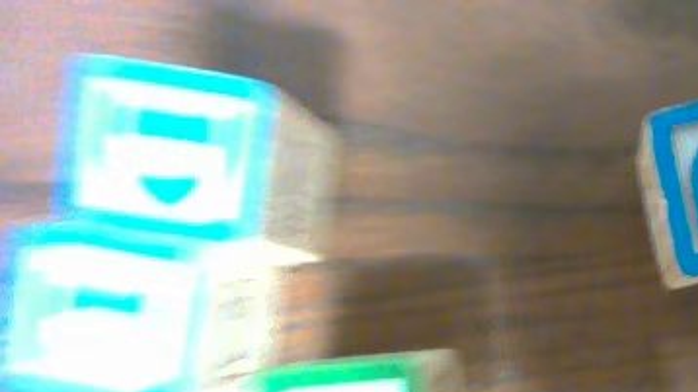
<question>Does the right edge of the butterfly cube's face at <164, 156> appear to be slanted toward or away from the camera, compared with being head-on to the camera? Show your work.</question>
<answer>Normal (right, down, forward): (-0.34, -0.17, -0.93)
Result: Toward the camera</answer>
